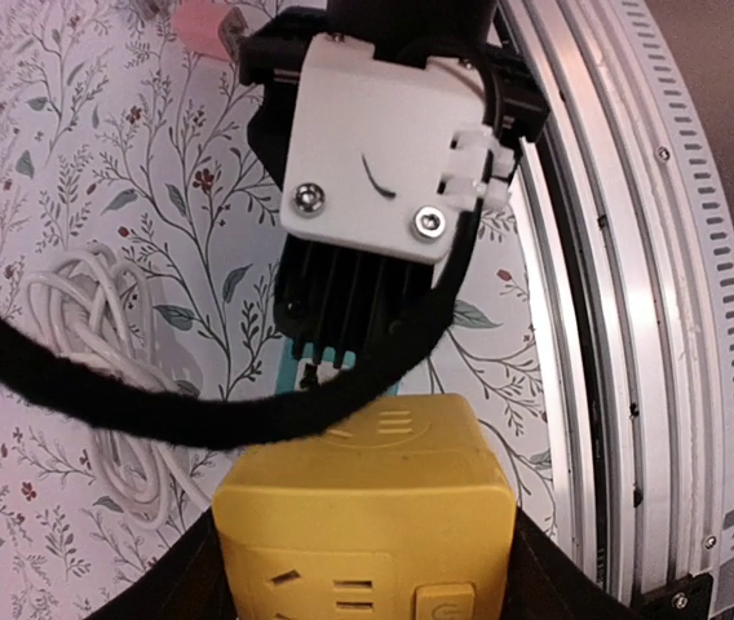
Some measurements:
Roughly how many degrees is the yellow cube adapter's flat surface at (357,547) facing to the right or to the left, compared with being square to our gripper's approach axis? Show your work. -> Normal (right, down, forward): (-0.04, 0.05, -1.00)
Fingers: (0.00, -0.43, 0.90)
Result: 3° left.
